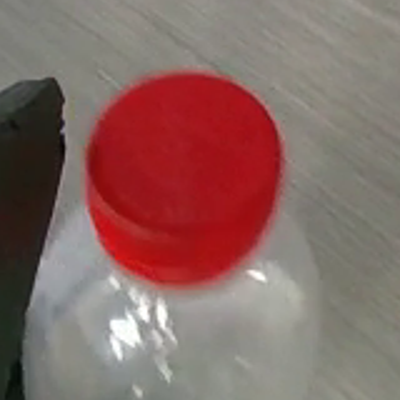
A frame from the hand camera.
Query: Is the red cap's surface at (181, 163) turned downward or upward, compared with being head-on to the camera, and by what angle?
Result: Upward by 28 degrees
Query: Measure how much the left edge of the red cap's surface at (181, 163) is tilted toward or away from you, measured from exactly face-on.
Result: Away from me by 1 degree
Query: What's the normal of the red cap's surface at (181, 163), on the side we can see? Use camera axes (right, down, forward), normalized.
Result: (-0.01, -0.44, -0.90)
